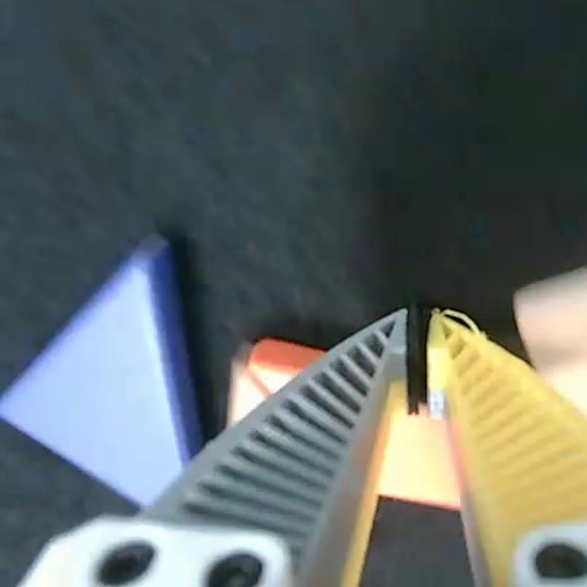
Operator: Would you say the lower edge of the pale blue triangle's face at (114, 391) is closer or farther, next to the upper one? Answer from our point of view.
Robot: farther
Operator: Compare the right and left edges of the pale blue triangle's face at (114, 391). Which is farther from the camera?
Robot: the left edge
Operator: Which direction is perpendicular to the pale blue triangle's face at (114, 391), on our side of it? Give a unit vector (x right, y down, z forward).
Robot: x=-0.21, y=0.53, z=-0.82
